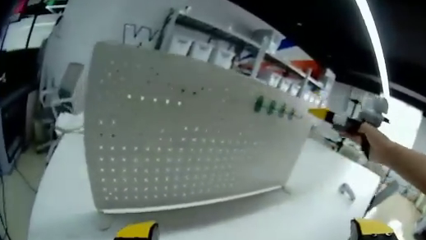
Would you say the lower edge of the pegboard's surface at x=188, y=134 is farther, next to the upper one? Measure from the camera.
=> yes
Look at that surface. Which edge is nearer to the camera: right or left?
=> left
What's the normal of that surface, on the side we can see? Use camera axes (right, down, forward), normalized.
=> (0.44, 0.33, -0.83)
